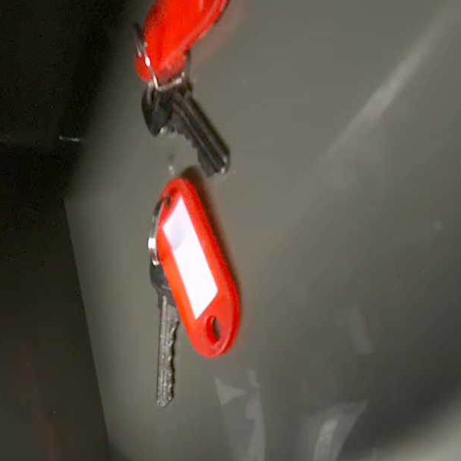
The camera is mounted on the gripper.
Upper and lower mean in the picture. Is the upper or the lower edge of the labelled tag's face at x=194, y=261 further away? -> the lower edge
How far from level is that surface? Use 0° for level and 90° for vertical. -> 13°
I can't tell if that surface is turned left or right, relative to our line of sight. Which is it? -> left
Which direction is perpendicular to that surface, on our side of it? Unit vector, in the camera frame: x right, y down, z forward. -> x=-0.72, y=0.09, z=-0.68
